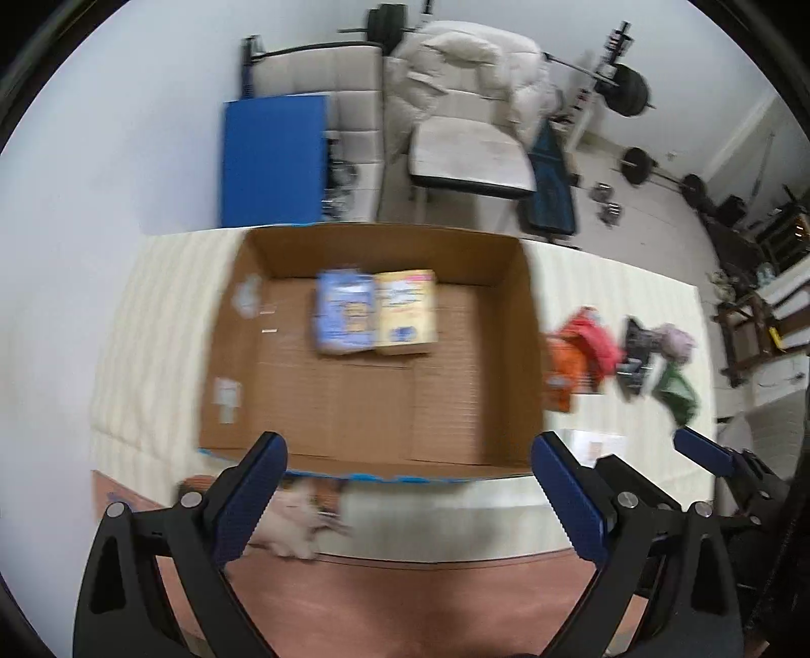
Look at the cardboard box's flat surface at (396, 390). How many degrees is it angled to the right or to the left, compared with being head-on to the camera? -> right by 1°
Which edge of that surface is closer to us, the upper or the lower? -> lower
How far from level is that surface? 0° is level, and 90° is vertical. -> 0°
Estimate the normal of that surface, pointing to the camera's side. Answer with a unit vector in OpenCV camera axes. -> x=0.05, y=-0.33, z=-0.94
